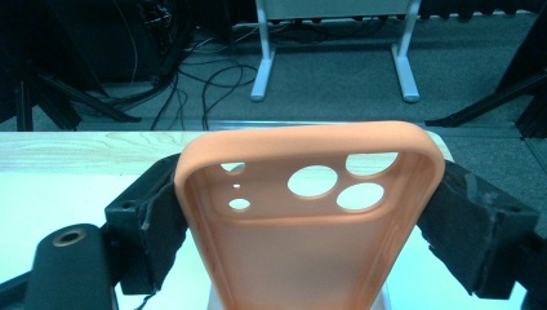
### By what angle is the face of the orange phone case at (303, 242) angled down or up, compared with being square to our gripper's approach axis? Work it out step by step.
Normal (right, down, forward): (0.01, 0.58, -0.82)
Fingers: (-0.01, -0.31, 0.95)
Result: 17 deg down

